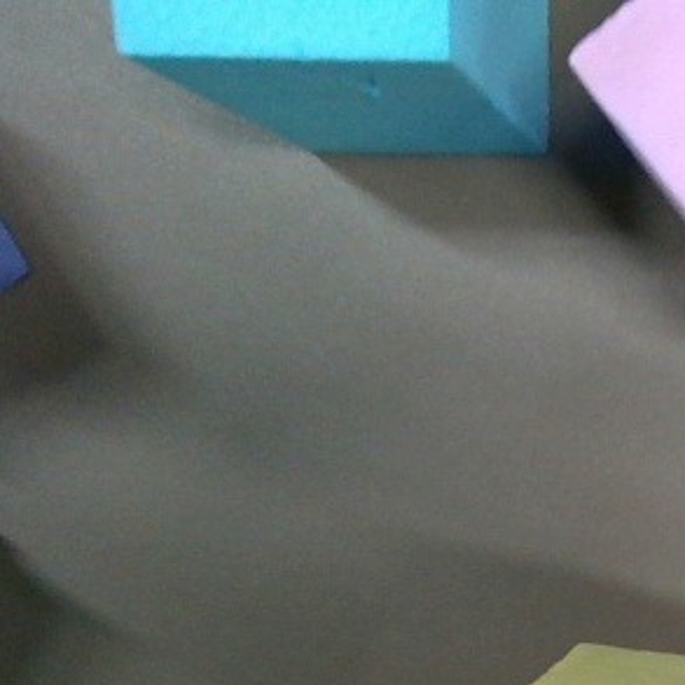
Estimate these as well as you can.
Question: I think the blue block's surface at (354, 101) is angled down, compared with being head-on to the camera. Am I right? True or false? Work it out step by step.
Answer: Normal (right, down, forward): (-0.01, 1.00, -0.06)
Result: true

